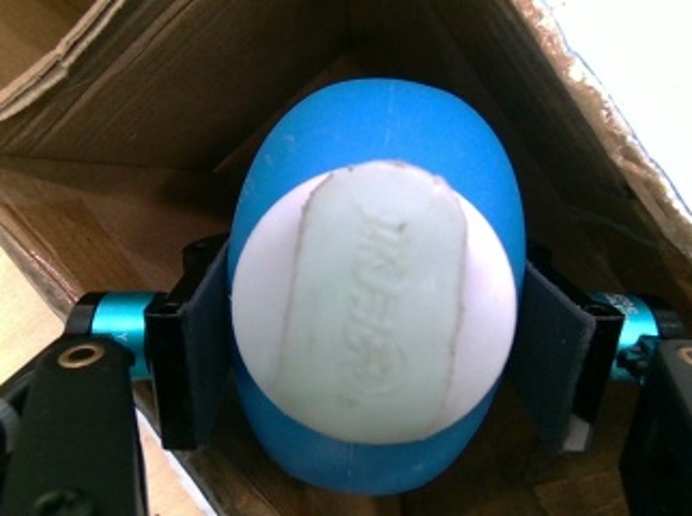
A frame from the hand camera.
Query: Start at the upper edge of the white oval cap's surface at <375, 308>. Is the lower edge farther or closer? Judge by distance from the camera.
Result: farther
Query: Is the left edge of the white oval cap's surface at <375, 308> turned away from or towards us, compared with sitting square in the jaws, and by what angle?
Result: 5° away from us
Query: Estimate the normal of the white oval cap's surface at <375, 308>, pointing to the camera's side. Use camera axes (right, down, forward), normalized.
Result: (-0.03, 0.18, -0.98)
